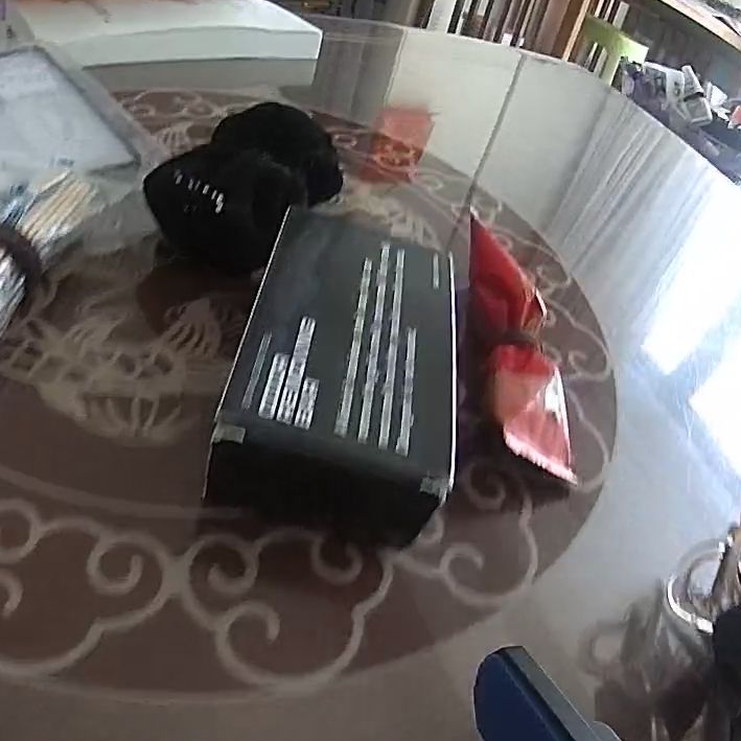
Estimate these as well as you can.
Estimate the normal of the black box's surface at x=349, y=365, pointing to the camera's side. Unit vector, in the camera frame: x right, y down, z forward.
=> [0.31, -0.68, -0.67]
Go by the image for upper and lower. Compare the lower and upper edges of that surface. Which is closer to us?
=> The lower edge.
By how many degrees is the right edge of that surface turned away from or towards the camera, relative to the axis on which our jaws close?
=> 6 deg away from the camera.
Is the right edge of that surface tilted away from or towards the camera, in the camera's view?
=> Away from the camera.
